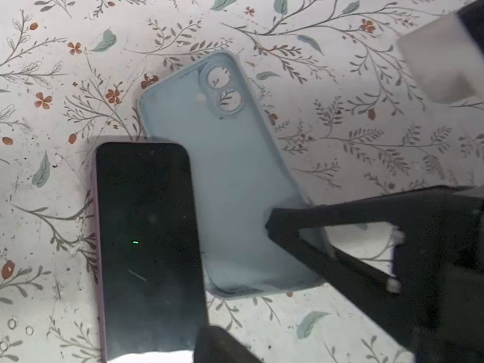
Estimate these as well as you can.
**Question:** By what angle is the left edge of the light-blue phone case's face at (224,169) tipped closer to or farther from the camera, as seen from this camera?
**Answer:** 7 deg farther from the camera.

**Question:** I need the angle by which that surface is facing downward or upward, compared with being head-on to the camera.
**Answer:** 0 deg.

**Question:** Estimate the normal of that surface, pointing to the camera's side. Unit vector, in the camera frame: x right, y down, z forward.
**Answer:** x=-0.09, y=0.02, z=-1.00

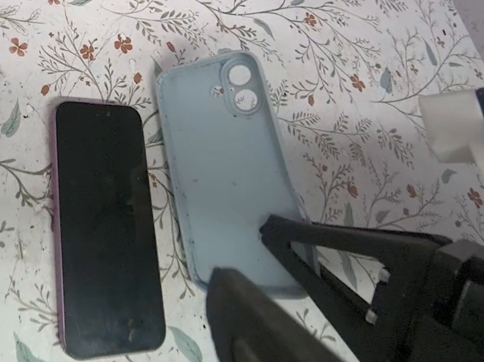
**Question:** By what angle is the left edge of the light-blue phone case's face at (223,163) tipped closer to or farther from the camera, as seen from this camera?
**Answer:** 3 deg farther from the camera.

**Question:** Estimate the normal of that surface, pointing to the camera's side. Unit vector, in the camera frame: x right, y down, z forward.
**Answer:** x=-0.02, y=0.02, z=-1.00

